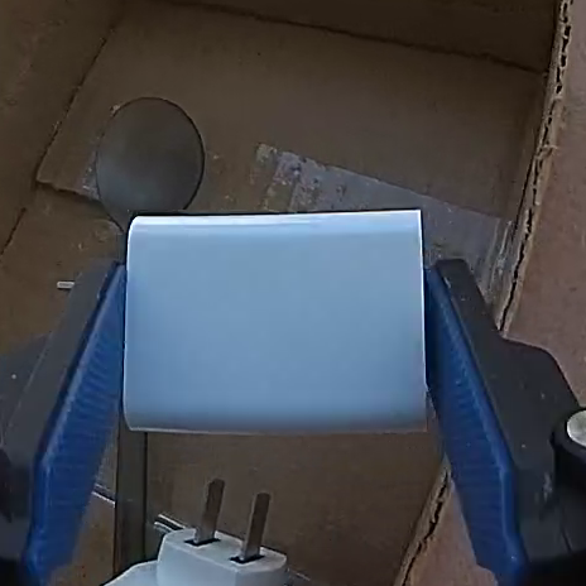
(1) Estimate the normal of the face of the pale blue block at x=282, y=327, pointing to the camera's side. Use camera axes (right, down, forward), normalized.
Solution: [-0.12, -0.08, -0.99]
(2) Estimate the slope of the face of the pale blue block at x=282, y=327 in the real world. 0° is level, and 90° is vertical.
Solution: 13 deg
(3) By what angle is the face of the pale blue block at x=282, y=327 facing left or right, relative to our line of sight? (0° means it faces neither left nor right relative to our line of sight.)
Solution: 8 deg left
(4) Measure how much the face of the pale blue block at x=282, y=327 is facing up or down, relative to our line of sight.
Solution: 2 deg up
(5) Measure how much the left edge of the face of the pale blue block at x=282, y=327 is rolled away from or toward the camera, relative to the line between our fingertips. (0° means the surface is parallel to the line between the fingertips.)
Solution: 9 deg away from the camera
